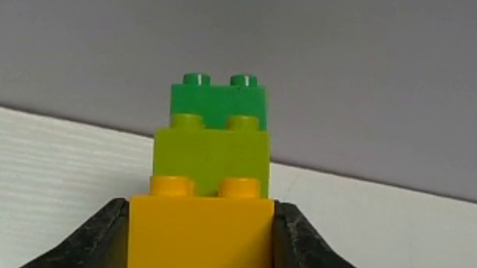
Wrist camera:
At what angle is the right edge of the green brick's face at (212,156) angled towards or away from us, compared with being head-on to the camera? 8° towards.
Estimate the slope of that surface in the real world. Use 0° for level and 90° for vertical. 27°.
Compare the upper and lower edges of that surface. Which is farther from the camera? Upper.
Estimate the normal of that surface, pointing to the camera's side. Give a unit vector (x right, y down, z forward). x=-0.09, y=-0.21, z=-0.97
